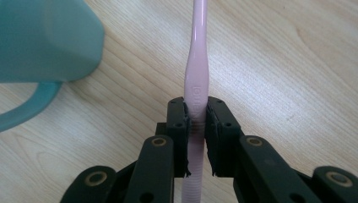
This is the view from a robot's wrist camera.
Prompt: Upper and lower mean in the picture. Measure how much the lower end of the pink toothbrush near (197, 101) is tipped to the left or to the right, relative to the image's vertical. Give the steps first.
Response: Ends: lower (194, 202); upper (199, 0)
Result: to the left by 1°

